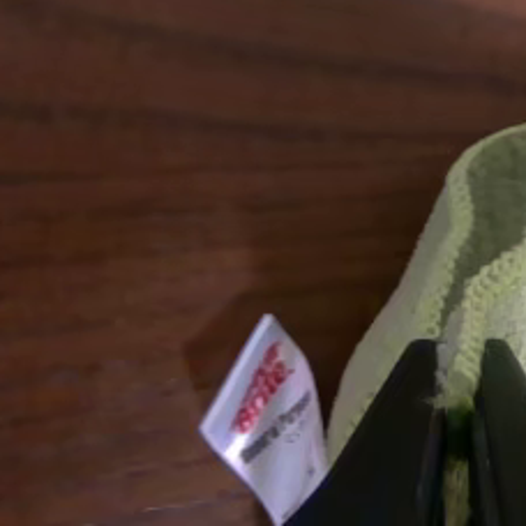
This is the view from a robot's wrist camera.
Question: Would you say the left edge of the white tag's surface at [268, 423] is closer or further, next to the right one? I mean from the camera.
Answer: Closer.

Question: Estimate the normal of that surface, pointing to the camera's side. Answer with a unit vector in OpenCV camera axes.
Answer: (0.22, 0.03, -0.97)

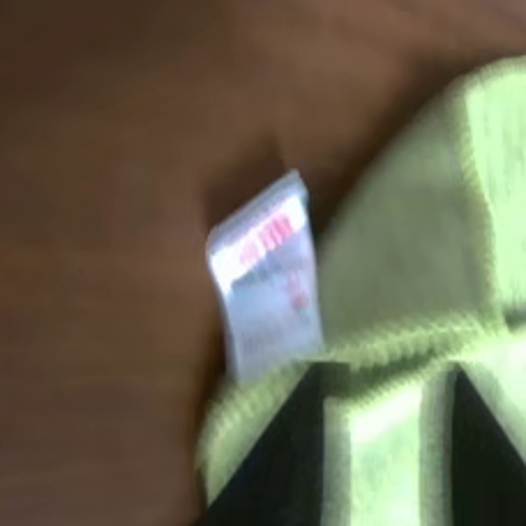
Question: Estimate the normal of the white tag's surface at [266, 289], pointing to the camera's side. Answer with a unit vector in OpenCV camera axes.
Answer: (0.42, 0.15, -0.89)

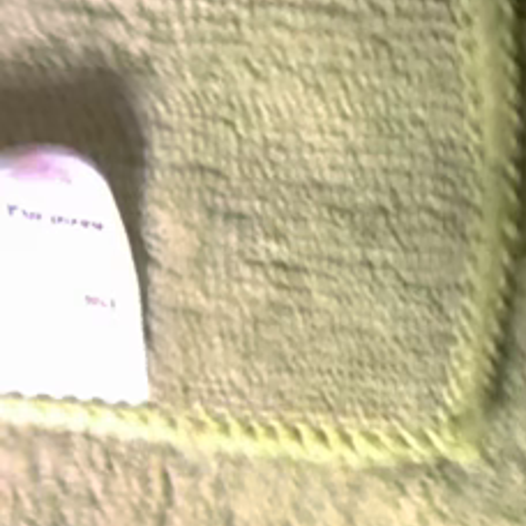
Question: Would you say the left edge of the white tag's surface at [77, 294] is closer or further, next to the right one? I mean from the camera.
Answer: Further.

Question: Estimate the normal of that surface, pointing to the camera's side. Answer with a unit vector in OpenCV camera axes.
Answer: (-0.40, 0.43, -0.81)

